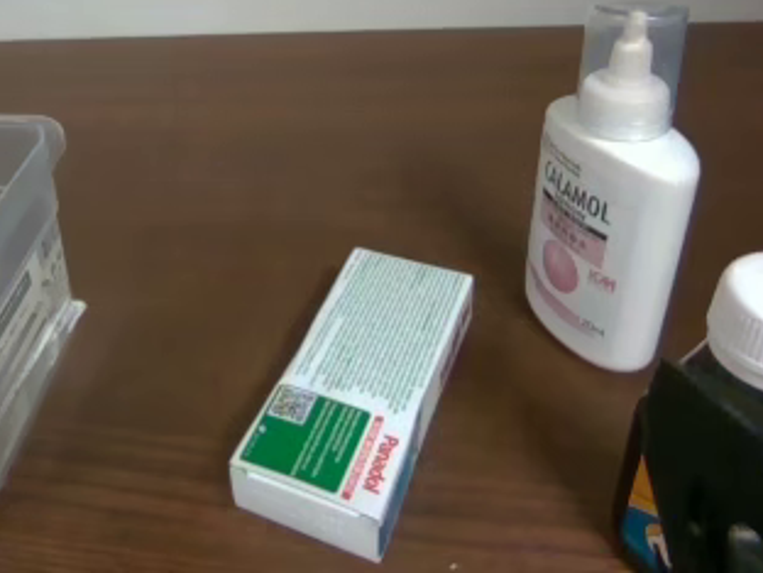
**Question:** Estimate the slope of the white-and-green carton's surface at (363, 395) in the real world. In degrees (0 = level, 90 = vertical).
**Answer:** 1°

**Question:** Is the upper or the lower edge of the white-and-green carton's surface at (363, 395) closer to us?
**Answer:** the lower edge

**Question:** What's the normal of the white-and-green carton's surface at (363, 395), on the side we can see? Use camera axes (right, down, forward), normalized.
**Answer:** [0.02, -0.75, -0.66]

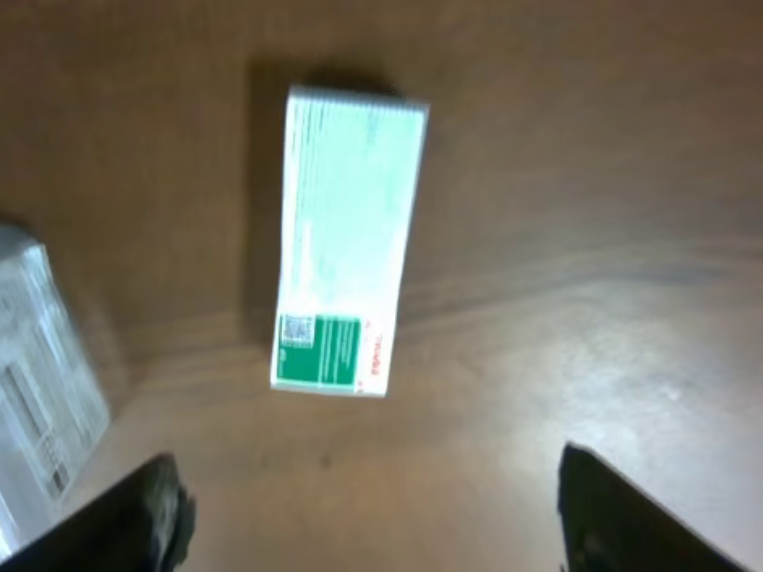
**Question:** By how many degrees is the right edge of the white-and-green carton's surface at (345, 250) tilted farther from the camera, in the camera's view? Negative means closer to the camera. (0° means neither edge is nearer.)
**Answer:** 2

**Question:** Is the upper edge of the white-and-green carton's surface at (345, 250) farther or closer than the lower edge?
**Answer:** closer

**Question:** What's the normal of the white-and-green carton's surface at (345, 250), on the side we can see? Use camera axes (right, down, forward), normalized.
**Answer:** [0.09, 0.32, -0.94]

